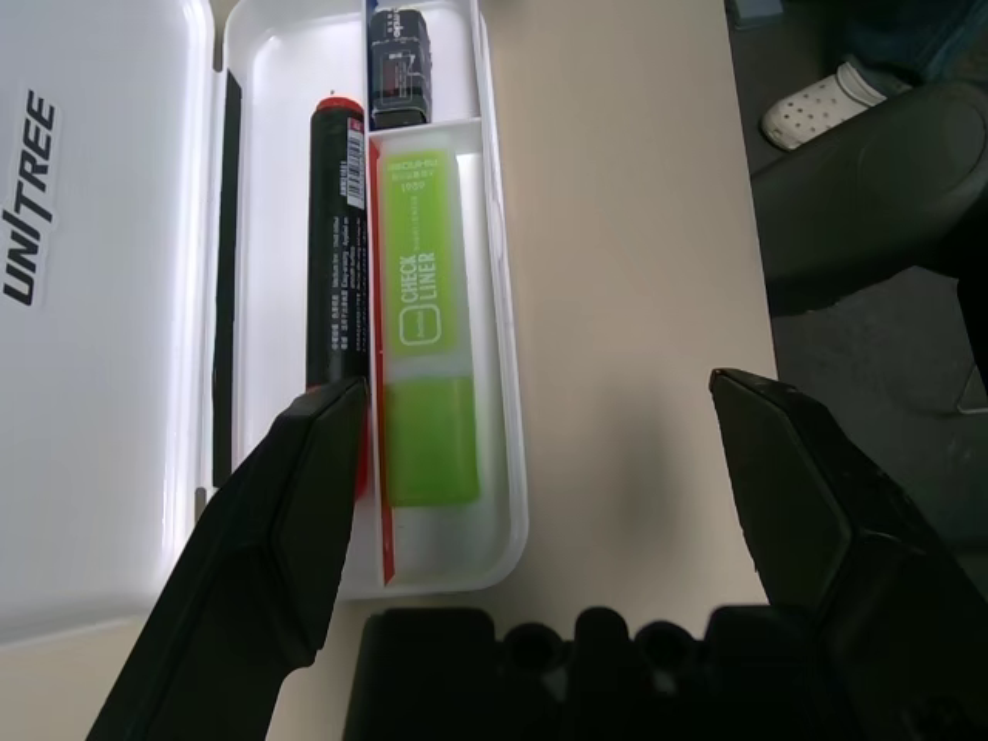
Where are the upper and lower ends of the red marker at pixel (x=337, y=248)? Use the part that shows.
(x=339, y=97) and (x=336, y=388)

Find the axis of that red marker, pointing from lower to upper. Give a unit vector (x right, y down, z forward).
(-0.05, -0.97, 0.24)

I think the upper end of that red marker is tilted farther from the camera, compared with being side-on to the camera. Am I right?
Yes.

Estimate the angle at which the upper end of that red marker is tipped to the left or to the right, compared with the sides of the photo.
Right by 1 degree.

